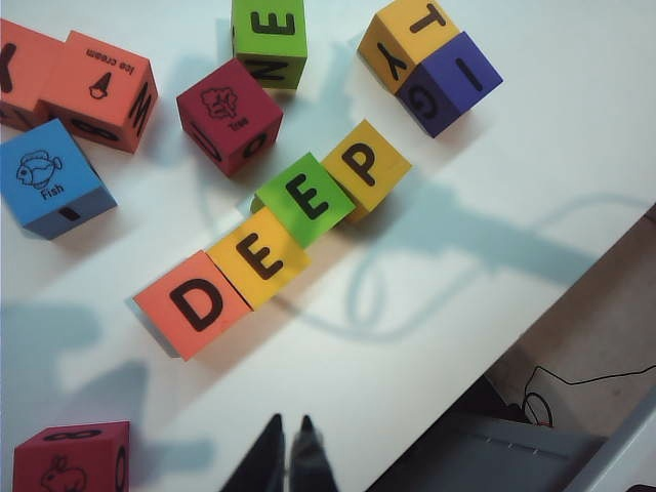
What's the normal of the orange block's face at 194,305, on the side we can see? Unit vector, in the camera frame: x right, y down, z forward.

[0.22, -0.14, -0.96]

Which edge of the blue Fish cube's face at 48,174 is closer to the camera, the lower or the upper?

The lower edge

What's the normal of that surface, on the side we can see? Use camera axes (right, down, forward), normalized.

[0.22, -0.14, -0.96]

